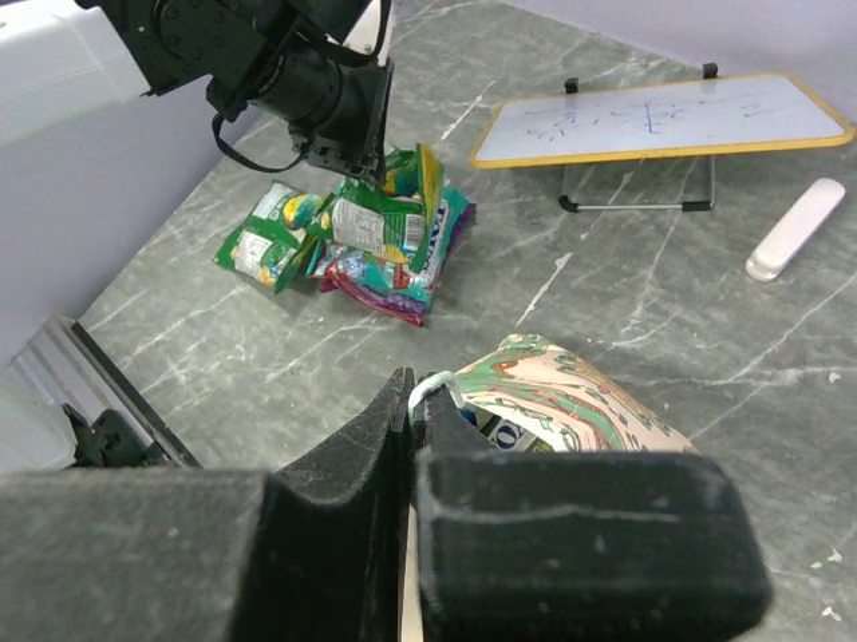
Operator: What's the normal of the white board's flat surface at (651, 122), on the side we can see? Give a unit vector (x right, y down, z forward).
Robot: [-0.17, -0.81, -0.57]
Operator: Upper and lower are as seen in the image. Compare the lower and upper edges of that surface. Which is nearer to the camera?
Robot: The lower edge
